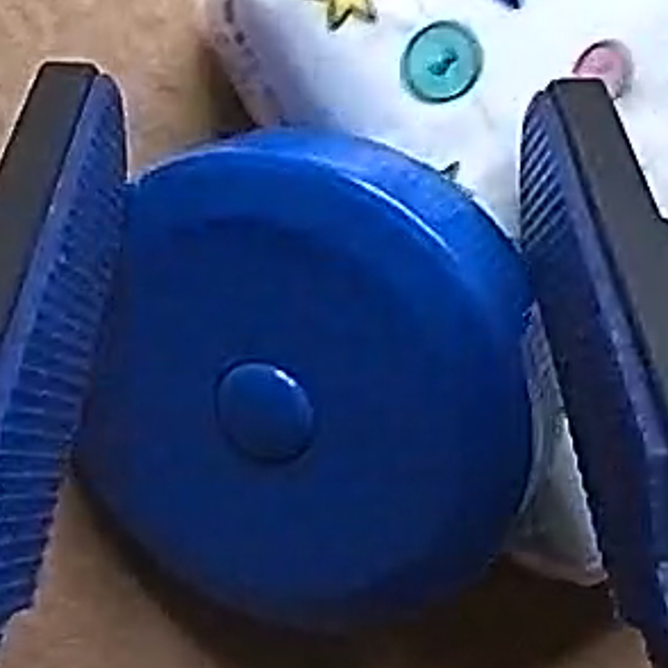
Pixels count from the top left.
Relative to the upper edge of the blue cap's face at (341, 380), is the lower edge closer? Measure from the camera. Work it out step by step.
Normal (right, down, forward): x=-0.38, y=0.43, z=-0.82
Result: No.

